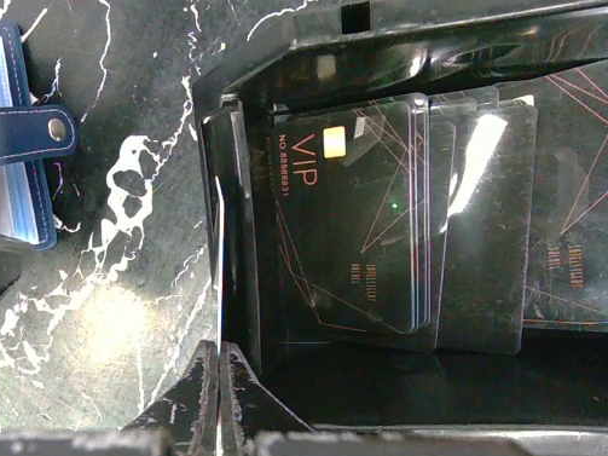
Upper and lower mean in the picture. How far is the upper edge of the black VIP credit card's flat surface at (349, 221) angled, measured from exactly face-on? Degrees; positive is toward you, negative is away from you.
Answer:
5
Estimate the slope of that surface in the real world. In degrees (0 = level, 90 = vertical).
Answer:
15 deg
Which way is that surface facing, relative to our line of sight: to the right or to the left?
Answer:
to the left
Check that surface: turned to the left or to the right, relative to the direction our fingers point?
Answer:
to the left
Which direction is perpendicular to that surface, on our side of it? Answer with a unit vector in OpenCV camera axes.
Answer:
x=-0.31, y=0.10, z=-0.95
